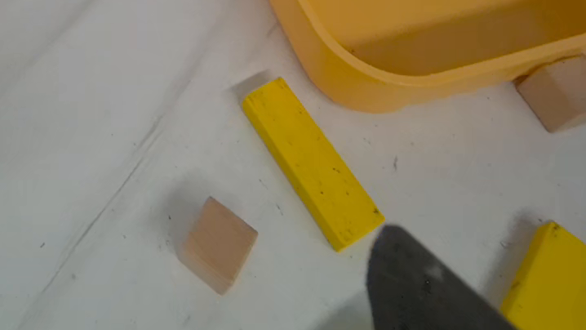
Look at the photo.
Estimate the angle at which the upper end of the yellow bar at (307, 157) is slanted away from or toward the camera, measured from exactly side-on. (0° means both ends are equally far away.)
7 deg away.

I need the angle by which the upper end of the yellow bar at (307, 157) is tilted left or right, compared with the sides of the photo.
34 deg left.

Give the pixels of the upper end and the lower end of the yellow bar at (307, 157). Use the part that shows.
(259, 86) and (360, 238)

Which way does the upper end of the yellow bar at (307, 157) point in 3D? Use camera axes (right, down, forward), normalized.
(-0.54, -0.83, 0.13)

